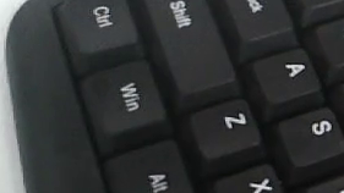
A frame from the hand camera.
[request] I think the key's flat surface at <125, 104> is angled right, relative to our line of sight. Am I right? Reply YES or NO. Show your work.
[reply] Normal (right, down, forward): x=-0.28, y=-0.46, z=-0.84
Result: NO
